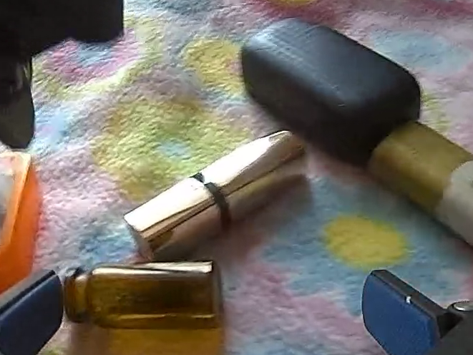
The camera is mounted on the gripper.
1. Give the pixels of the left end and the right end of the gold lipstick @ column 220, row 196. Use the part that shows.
column 137, row 248 and column 302, row 143
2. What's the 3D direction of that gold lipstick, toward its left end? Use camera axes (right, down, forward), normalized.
x=-0.77, y=0.49, z=-0.41
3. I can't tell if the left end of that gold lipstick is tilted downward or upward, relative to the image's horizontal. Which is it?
Down.
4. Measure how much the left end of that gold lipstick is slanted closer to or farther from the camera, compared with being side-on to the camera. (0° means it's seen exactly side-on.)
Closer by 22 degrees.
